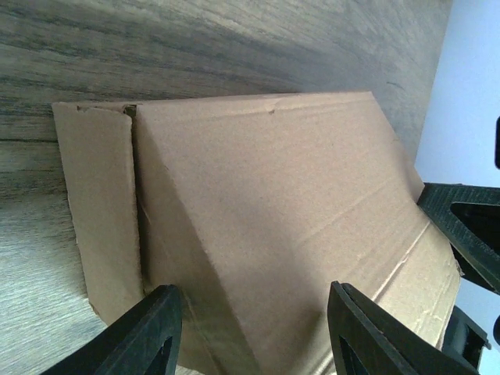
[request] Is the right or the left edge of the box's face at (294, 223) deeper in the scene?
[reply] The right edge
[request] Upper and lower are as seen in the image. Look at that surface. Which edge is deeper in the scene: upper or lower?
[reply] The upper edge
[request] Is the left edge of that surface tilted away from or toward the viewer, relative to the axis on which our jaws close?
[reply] Toward the viewer
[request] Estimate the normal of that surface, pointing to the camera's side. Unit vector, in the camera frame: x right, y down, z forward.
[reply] x=0.61, y=-0.38, z=-0.70
